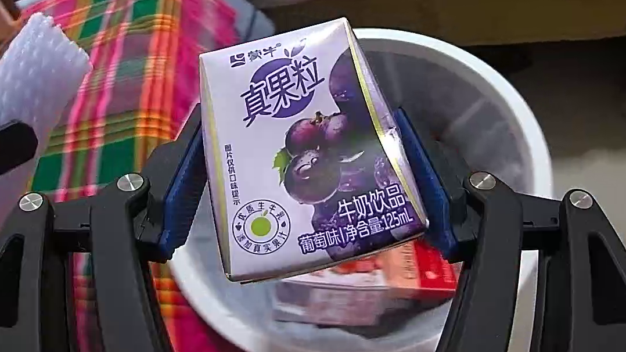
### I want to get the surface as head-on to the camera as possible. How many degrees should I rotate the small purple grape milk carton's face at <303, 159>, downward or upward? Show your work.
Normal (right, down, forward): [-0.09, -0.24, -0.97]
Result: turn it downward by 17 degrees

